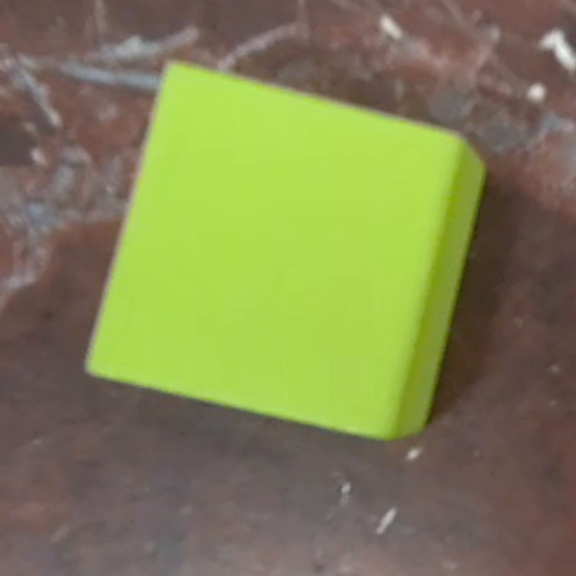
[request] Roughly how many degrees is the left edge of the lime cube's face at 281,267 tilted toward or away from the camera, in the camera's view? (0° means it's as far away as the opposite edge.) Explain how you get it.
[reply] Normal (right, down, forward): x=-0.36, y=-0.07, z=-0.93
Result: 21 degrees away from the camera
